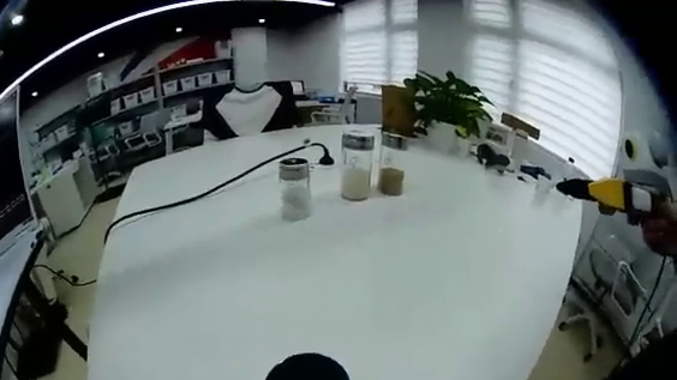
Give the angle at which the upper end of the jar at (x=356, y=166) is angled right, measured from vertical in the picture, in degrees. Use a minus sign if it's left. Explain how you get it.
Ends: upper (x=358, y=131); lower (x=354, y=200)
Result: 4
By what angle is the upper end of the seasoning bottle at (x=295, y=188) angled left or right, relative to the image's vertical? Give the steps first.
Ends: upper (x=293, y=157); lower (x=297, y=219)
Result: 4° left
